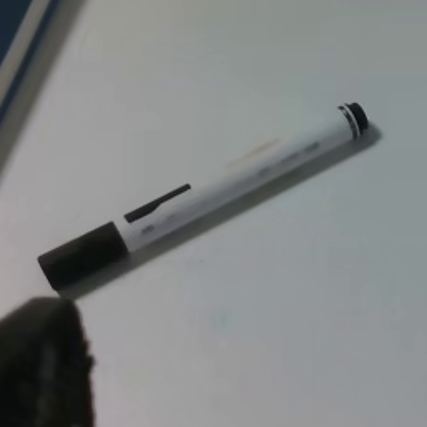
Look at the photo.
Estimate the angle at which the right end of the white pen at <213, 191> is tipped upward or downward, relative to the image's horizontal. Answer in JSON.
{"direction": "up", "degrees": 27}

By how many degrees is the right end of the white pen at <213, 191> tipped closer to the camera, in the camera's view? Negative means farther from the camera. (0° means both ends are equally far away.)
-6

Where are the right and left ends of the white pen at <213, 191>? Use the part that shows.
<365, 114> and <45, 276>

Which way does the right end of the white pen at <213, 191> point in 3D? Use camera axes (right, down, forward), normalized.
(0.88, -0.46, 0.09)

